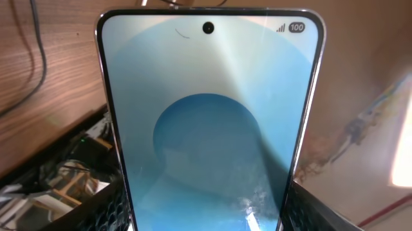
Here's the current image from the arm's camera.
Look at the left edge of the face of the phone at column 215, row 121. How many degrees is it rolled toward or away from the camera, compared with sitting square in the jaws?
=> 2° away
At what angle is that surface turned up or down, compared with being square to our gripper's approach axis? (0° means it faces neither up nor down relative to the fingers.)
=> 3° up
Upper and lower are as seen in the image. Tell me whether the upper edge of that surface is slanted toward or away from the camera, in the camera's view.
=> toward
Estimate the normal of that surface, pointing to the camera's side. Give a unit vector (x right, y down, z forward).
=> (-0.03, 0.39, -0.92)
